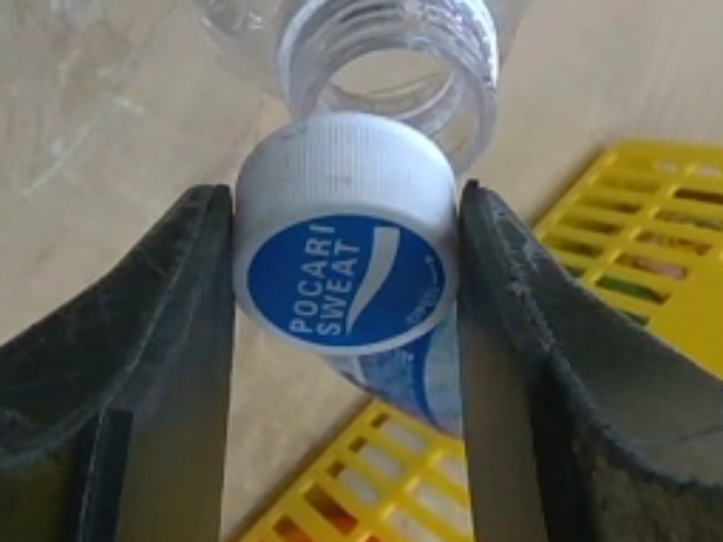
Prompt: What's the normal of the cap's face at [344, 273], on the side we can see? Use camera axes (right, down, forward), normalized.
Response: x=0.02, y=0.67, z=-0.75

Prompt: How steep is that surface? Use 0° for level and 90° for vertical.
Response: 39 degrees

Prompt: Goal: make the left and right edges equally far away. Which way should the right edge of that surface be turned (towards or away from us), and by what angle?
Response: 0 degrees

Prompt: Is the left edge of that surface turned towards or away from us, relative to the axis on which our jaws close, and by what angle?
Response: towards us by 1 degree

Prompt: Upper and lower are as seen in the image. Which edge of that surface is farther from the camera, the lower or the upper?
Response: the lower edge

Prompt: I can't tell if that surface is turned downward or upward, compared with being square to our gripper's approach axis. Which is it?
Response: upward

